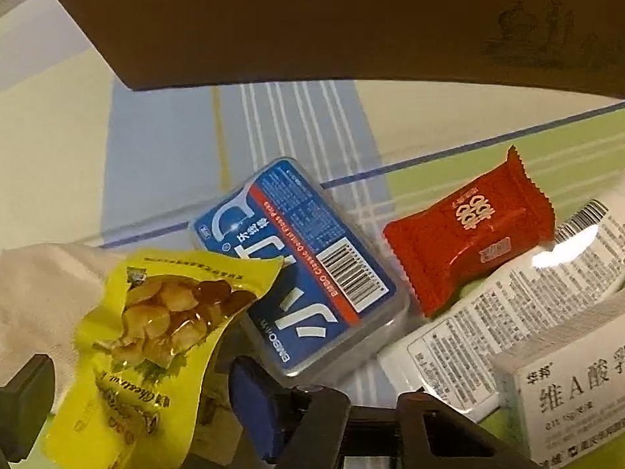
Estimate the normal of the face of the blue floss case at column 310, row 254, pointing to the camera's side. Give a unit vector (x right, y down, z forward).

x=-0.18, y=-0.47, z=-0.86

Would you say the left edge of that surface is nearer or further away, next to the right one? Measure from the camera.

Further away.

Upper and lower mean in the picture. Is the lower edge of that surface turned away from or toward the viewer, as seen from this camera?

Toward.

